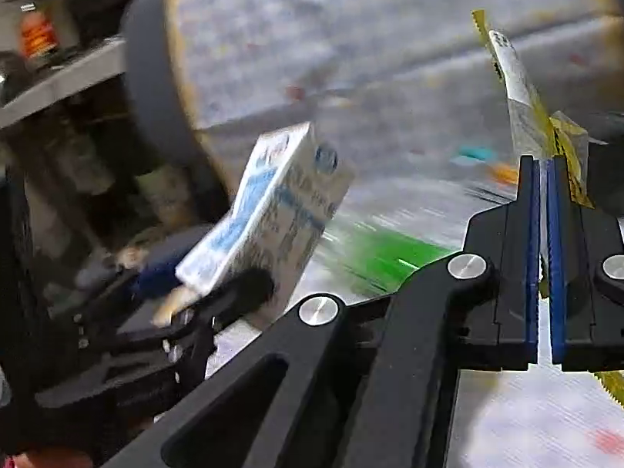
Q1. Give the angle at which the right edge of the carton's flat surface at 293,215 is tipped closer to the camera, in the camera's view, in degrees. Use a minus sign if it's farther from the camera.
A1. -32

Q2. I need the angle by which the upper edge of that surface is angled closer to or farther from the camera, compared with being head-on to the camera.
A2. Closer to the camera by 1°.

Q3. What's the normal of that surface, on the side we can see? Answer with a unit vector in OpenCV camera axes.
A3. (0.56, 0.03, -0.83)

